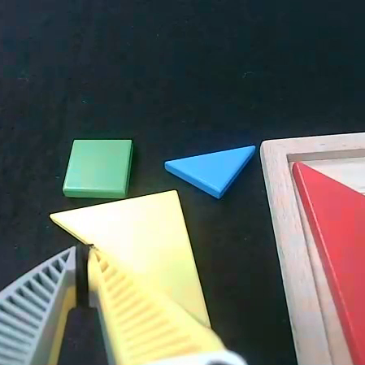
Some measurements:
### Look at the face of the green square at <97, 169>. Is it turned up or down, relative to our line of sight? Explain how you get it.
Normal (right, down, forward): [-0.01, -0.51, -0.86]
Result: Up.

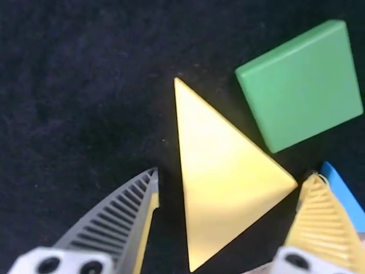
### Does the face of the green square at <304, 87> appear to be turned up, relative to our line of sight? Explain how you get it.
Normal (right, down, forward): [0.05, 0.41, -0.91]
Result: No.

